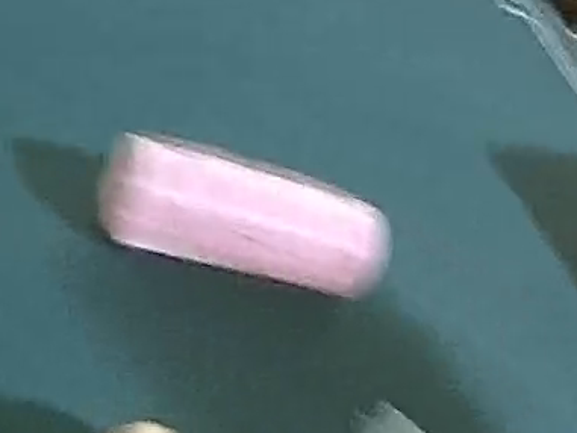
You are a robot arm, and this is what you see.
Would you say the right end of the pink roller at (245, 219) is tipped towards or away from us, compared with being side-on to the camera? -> away
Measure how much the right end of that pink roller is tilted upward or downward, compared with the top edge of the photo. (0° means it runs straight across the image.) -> down by 16°
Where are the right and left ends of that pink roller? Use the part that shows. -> (386, 261) and (103, 179)
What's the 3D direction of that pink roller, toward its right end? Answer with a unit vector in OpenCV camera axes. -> (0.83, 0.24, 0.50)
